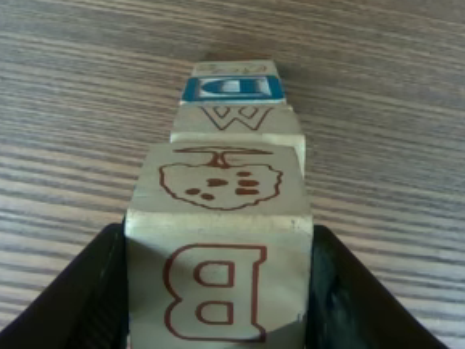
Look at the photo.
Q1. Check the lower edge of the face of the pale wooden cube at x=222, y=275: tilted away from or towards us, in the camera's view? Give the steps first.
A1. Normal (right, down, forward): x=0.00, y=0.38, z=-0.92
Result: away

